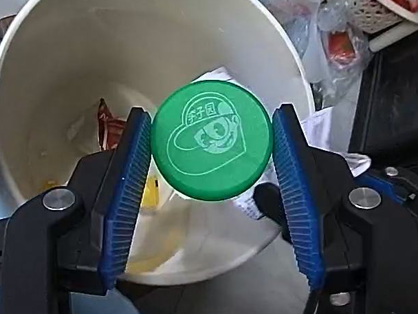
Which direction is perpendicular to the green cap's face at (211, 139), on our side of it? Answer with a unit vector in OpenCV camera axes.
(-0.06, -0.17, -0.98)
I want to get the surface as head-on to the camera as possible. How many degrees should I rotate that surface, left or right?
Turn it 3° right.
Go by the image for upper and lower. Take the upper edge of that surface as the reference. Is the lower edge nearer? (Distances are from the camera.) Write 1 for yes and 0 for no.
1
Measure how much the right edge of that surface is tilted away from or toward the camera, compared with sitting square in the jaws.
4° toward.
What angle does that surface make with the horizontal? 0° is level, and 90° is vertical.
26°.
